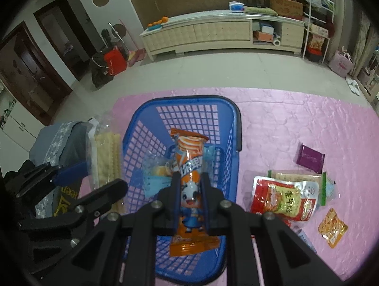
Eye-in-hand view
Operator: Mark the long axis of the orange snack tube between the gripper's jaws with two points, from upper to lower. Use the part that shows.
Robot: (188,128) and (193,256)
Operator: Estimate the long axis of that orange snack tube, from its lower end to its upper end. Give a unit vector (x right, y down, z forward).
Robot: x=-0.03, y=-0.87, z=0.48
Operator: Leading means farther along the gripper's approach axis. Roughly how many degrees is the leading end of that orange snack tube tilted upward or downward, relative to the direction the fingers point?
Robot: Upward by 45°
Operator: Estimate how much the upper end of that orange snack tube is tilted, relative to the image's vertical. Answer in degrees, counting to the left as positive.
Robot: 2
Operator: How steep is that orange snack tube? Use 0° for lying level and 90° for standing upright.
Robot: 1°
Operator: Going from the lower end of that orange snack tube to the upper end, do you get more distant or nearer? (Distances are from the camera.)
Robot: More distant
